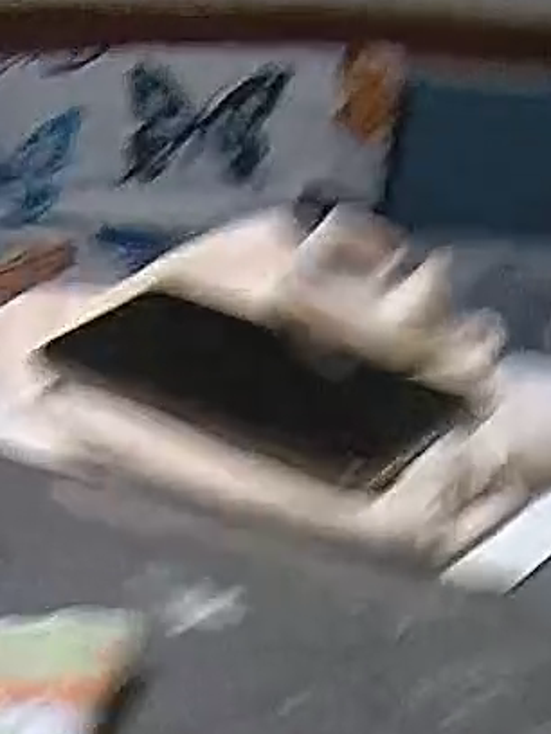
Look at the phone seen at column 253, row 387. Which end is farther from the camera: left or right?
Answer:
left
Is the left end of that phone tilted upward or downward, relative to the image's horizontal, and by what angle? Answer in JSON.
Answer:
{"direction": "up", "degrees": 20}
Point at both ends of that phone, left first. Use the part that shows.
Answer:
column 52, row 316 and column 454, row 464
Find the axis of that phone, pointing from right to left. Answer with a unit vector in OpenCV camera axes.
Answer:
(-0.75, -0.28, 0.60)
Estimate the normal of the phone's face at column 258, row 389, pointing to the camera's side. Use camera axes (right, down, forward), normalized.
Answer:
(-0.07, -0.87, -0.49)
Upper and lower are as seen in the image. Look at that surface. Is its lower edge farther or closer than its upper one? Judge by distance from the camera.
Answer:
closer
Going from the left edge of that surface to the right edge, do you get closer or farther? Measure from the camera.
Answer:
closer
